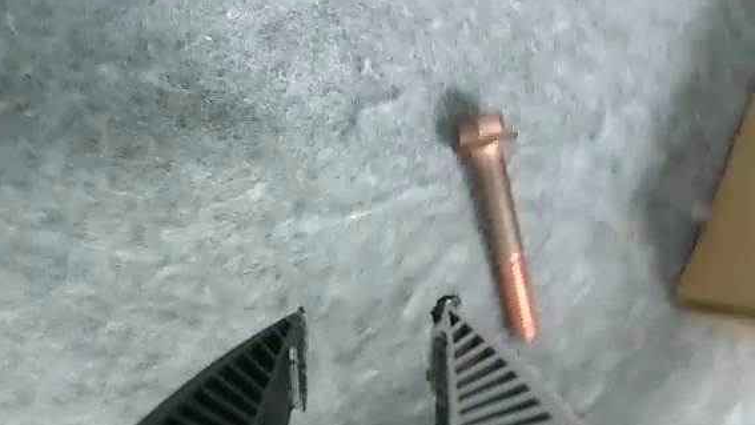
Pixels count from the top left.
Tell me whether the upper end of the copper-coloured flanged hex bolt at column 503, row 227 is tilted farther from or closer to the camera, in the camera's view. closer
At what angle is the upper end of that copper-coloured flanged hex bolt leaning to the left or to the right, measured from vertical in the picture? 12° left
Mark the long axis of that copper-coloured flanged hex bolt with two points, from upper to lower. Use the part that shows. column 479, row 116 and column 528, row 340
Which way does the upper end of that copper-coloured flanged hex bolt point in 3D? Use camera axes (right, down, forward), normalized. x=-0.24, y=-0.97, z=-0.10
